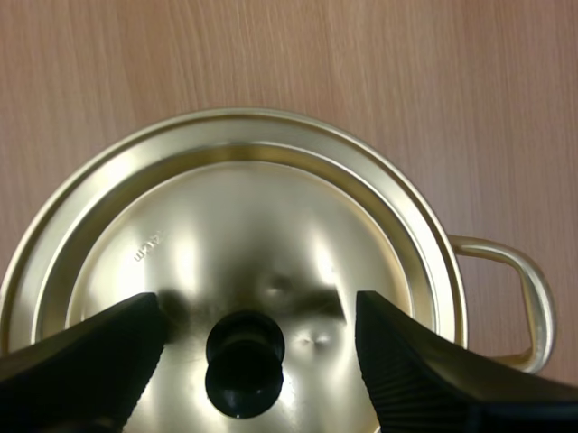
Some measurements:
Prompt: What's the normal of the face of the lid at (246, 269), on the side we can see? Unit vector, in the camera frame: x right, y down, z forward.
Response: (0.11, -0.04, -0.99)

